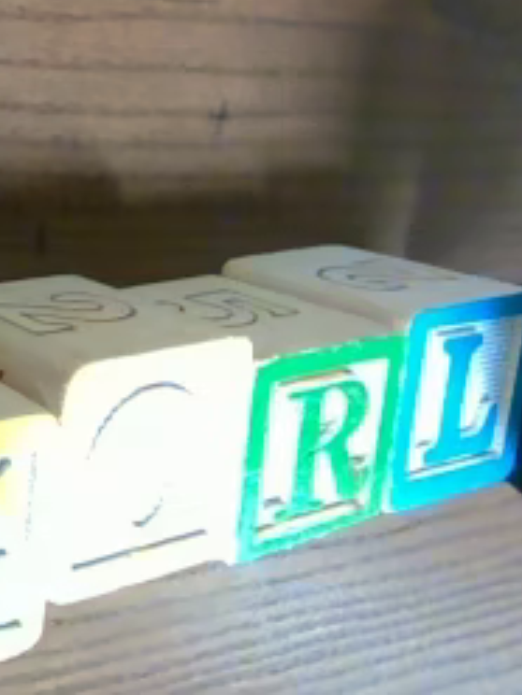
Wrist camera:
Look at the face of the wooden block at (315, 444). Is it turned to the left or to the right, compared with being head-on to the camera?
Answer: to the right
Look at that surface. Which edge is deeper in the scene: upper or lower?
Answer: the lower edge
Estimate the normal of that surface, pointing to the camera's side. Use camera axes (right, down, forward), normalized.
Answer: (0.78, 0.29, -0.56)
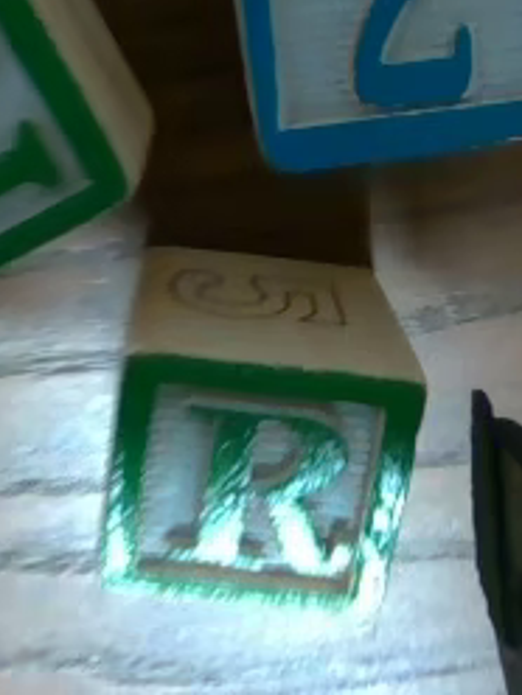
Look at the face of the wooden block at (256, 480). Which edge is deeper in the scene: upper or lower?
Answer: the lower edge
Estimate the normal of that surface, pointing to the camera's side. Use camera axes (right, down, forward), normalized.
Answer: (0.07, 0.42, -0.90)
